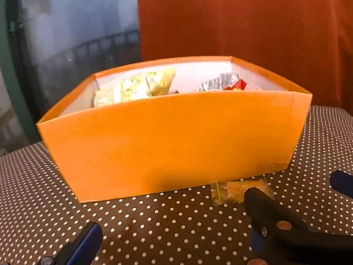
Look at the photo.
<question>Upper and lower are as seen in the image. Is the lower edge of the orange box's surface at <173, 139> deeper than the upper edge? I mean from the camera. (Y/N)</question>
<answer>Y</answer>
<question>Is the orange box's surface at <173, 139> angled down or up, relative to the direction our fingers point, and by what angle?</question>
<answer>Down by 29 degrees</answer>
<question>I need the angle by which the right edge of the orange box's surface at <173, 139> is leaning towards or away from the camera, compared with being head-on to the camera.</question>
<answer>Away by 9 degrees</answer>
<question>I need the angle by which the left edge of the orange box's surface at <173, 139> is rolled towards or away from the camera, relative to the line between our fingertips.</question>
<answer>Towards by 8 degrees</answer>
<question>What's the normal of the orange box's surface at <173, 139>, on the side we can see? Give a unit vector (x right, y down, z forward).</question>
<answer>x=0.14, y=0.53, z=-0.84</answer>
